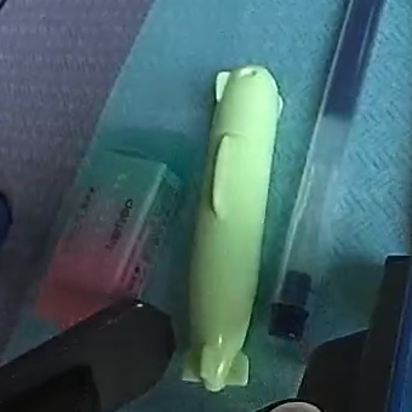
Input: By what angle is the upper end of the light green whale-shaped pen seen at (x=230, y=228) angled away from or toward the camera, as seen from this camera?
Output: 16 deg away.
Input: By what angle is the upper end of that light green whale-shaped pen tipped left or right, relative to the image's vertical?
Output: 7 deg right.
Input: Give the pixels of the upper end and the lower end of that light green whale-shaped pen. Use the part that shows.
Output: (x=256, y=64) and (x=213, y=392)
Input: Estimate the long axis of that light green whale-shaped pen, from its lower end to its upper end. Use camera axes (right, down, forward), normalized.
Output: x=0.16, y=-0.95, z=0.28
